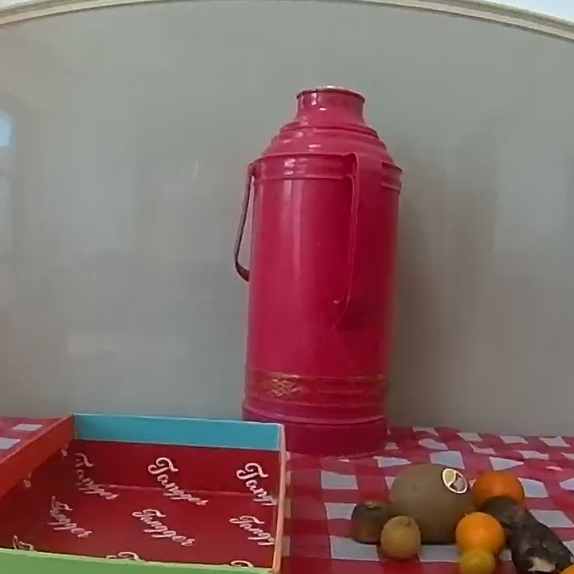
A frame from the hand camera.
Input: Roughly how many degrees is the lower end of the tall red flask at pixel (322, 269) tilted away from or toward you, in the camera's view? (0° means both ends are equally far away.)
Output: 0°
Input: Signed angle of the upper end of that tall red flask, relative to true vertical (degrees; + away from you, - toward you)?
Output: 0
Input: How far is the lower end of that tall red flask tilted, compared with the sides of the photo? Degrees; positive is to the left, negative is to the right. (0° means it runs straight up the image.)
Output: 1
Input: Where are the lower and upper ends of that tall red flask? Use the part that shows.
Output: (317, 454) and (325, 86)
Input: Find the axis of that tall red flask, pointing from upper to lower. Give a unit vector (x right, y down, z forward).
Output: x=-0.01, y=1.00, z=0.02
